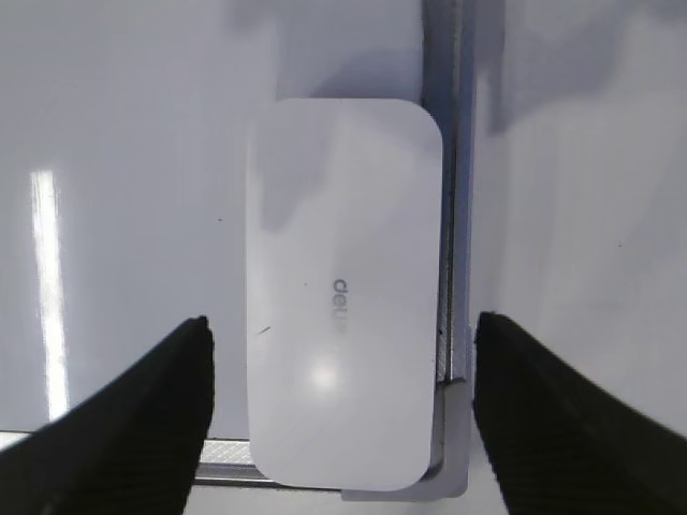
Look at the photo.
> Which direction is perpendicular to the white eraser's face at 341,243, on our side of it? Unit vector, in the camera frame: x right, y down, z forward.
[-0.01, 0.08, -1.00]
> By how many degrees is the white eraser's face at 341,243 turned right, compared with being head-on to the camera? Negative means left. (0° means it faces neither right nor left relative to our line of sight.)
-1
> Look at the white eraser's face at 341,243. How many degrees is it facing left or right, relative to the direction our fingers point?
2 degrees left
